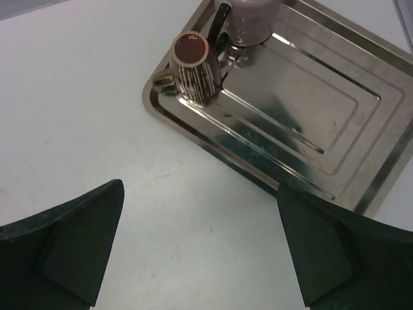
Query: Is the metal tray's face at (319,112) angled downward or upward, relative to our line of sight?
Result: Up
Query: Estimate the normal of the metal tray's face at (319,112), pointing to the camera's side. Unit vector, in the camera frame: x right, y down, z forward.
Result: [-0.07, -0.09, -0.99]
